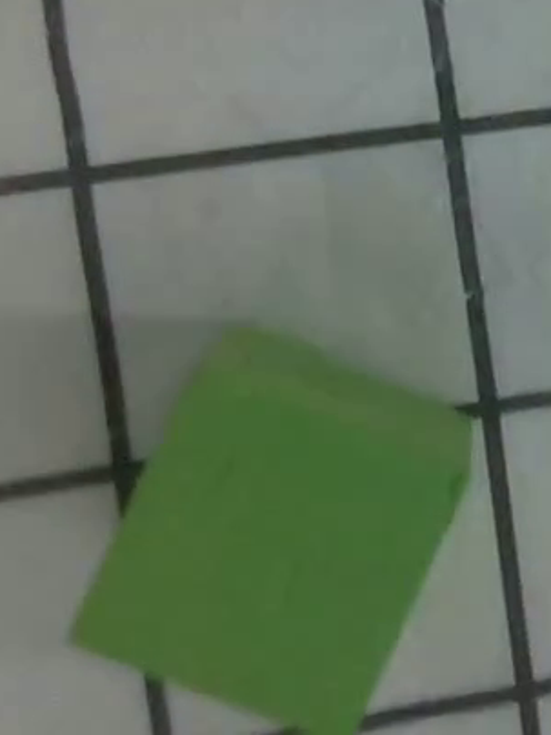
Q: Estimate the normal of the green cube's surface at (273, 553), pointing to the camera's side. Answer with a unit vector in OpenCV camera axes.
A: (-0.13, 0.13, -0.98)
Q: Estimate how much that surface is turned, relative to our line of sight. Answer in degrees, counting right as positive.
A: -7
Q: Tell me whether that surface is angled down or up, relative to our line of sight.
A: down
